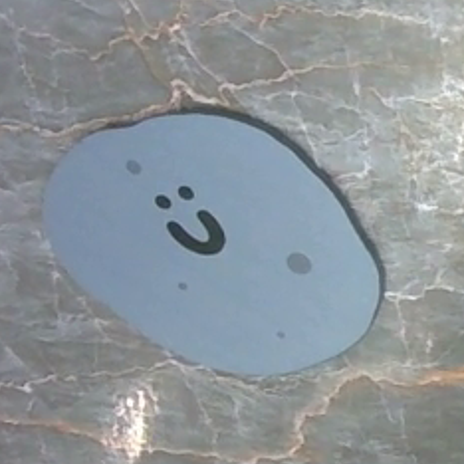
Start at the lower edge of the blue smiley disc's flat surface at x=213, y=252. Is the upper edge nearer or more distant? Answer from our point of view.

Nearer.

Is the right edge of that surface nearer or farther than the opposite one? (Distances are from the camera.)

Nearer.

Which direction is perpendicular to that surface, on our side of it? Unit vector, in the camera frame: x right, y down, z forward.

(-0.44, 0.49, -0.76)

